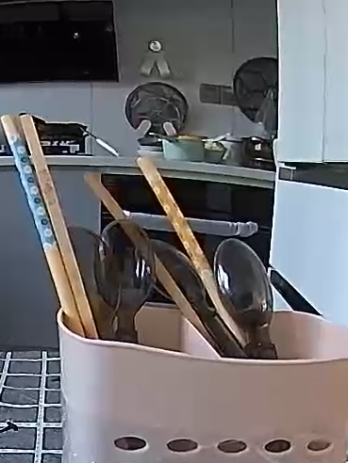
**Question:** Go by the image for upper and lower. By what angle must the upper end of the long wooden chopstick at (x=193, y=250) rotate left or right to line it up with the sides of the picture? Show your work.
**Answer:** Ends: upper (x=141, y=155); lower (x=239, y=349)
Result: turn it right by 27 degrees

